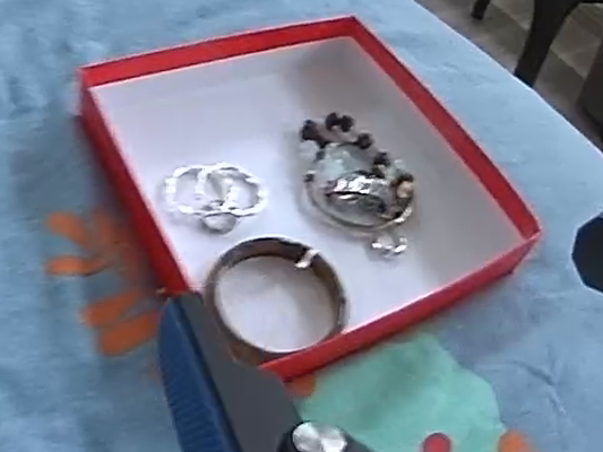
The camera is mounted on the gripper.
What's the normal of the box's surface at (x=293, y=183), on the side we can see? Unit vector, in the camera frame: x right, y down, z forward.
(0.24, -0.59, -0.77)
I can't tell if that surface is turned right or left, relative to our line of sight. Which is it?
Right.
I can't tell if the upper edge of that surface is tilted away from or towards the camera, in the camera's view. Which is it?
Away.
